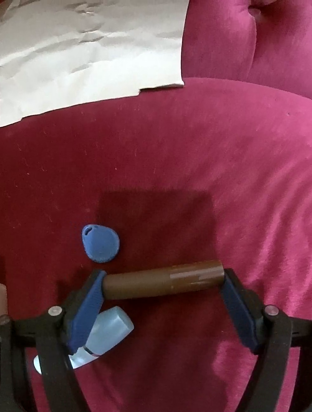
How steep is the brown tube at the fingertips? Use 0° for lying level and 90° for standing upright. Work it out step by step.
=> Ends: right 223,270; left 102,289
Axis, left to right (right, down, forward): (0.99, -0.16, -0.03)
Up: (-0.04, -0.43, -0.90)
Result: 3°
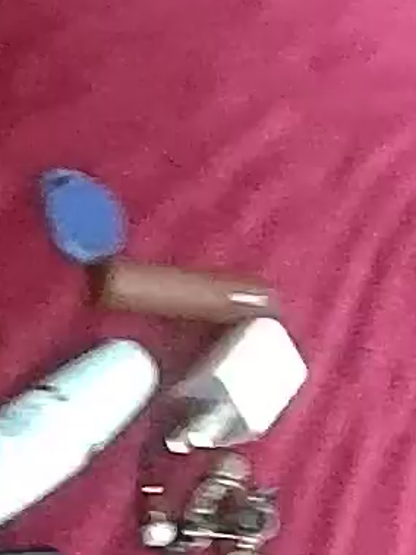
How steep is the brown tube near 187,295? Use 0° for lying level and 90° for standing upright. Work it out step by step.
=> Ends: right 278,305; left 95,283
Axis, left to right (right, down, forward): (0.81, 0.11, 0.58)
Up: (0.62, -0.30, -0.73)
Result: 3°
